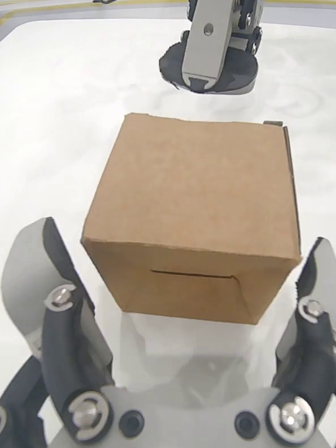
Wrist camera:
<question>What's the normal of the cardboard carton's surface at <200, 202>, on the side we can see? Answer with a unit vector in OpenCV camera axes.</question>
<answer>x=-0.07, y=-0.59, z=-0.80</answer>
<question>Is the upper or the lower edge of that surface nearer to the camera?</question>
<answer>Lower</answer>
